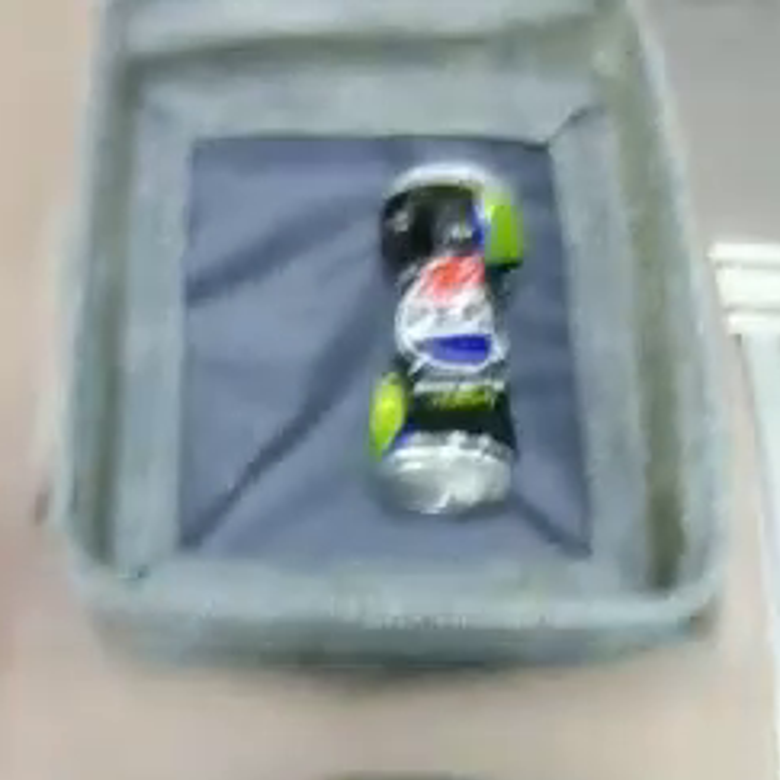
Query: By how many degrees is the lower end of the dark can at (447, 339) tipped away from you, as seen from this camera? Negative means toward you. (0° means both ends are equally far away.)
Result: -32
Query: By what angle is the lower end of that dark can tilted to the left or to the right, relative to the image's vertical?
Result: Left by 1°
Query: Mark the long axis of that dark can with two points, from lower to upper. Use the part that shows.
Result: (442, 514) and (448, 164)
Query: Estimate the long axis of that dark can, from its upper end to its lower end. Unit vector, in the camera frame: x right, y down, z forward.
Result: [-0.04, 0.88, -0.48]
